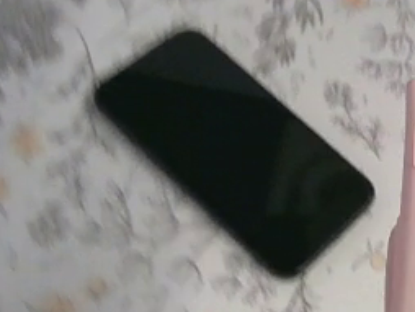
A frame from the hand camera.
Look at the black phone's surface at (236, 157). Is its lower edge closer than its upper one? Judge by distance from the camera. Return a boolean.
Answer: true
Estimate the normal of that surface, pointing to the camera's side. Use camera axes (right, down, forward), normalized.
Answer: x=-0.02, y=-0.47, z=-0.89
